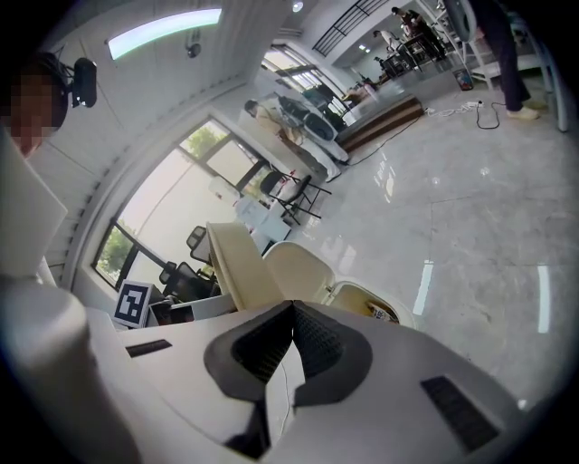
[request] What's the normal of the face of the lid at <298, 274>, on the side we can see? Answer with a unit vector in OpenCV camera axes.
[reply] [0.24, 0.13, -0.96]
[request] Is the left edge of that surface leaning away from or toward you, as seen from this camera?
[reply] Toward me.
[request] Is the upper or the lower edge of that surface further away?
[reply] The lower edge.
